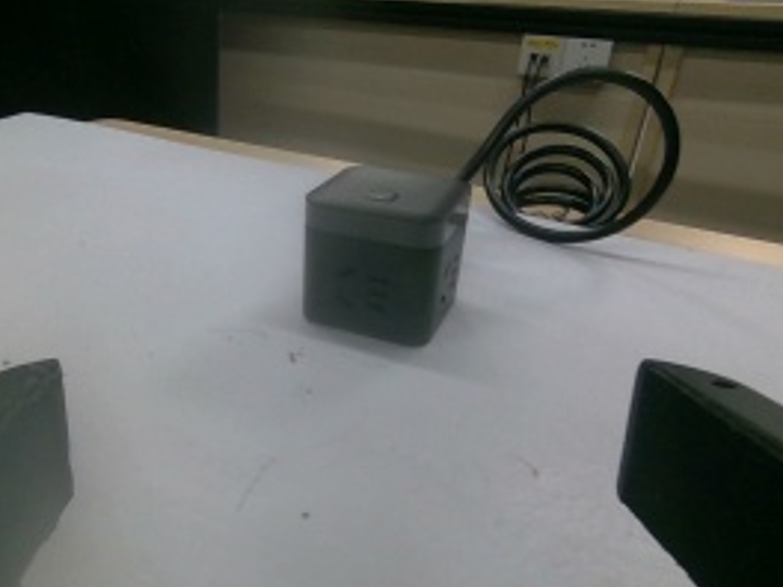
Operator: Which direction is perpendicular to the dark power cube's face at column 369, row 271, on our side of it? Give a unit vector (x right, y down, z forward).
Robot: [-0.30, 0.39, -0.87]
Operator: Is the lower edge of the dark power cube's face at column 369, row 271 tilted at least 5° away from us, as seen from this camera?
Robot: Yes.
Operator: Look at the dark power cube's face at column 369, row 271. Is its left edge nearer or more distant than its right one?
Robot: More distant.
